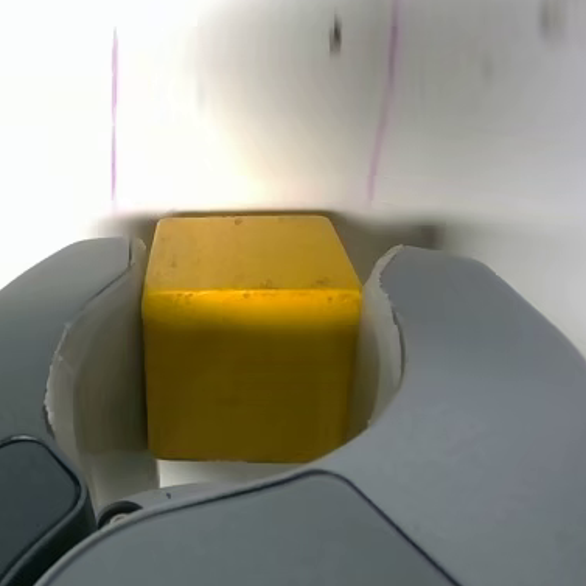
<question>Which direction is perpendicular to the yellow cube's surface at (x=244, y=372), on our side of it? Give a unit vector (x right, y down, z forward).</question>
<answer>(0.10, 0.43, -0.90)</answer>
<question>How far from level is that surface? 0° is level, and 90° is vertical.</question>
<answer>1 deg</answer>
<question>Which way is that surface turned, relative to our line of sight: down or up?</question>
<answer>Down</answer>
